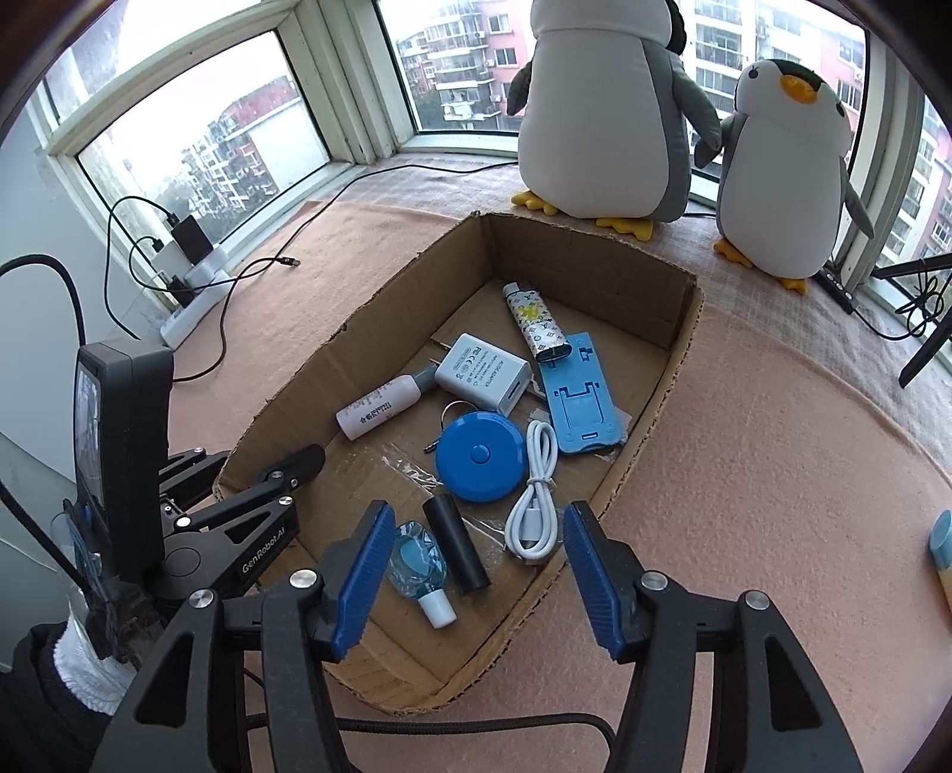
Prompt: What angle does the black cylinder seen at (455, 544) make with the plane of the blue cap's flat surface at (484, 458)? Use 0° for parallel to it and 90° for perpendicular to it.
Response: 8°

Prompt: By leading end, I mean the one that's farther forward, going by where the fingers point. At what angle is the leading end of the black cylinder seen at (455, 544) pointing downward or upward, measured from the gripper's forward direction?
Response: up by 43°

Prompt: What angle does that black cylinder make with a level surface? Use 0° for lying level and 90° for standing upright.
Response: 1°

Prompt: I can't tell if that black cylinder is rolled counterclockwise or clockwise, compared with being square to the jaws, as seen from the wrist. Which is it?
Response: CCW

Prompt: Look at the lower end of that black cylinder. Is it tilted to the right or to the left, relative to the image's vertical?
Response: right

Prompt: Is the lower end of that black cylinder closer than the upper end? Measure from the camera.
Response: yes

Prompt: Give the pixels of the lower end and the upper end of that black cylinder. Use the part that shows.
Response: (474, 592) and (436, 495)

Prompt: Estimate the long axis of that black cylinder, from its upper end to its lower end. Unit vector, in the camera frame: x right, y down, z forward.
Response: [0.37, 0.75, -0.55]

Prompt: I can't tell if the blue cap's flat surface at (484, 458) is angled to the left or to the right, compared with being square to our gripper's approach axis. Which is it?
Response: left

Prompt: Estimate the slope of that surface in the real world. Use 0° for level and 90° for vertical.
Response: 9°

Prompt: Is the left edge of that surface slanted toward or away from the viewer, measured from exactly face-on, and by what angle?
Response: away by 7°

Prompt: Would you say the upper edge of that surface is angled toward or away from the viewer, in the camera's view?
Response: away

